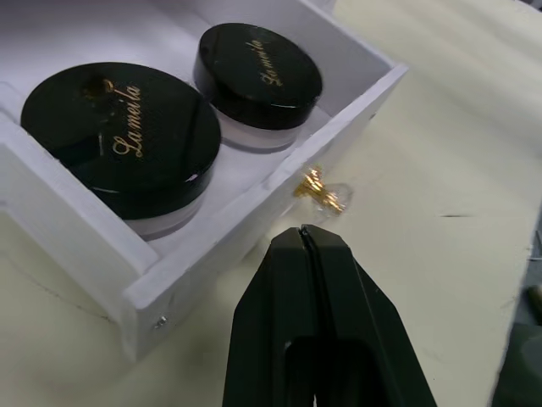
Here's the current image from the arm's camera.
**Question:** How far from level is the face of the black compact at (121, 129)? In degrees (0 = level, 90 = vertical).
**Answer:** 10 deg

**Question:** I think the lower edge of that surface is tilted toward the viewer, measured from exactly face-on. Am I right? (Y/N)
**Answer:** Y

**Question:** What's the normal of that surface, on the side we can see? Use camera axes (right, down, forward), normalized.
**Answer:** (0.37, -0.46, -0.81)

